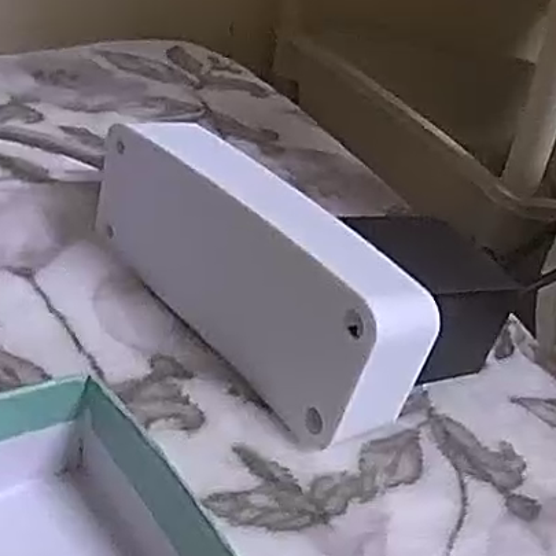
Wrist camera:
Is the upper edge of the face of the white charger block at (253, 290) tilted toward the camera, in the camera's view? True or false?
true
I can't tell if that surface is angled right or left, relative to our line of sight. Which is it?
left
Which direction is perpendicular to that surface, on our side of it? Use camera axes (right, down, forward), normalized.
(-0.70, 0.10, -0.70)
